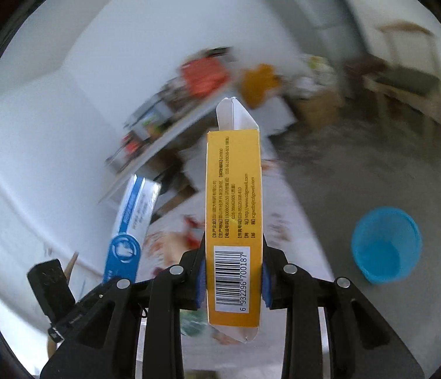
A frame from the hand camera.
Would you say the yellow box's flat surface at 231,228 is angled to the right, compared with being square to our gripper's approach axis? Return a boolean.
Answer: False
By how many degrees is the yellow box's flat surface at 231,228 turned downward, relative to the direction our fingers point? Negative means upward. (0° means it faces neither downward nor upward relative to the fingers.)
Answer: -21
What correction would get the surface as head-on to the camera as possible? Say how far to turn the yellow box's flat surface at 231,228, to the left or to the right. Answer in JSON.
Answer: {"turn": "right", "degrees": 8}
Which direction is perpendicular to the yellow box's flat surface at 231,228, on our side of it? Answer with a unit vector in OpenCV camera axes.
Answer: x=-0.20, y=-0.12, z=-0.97
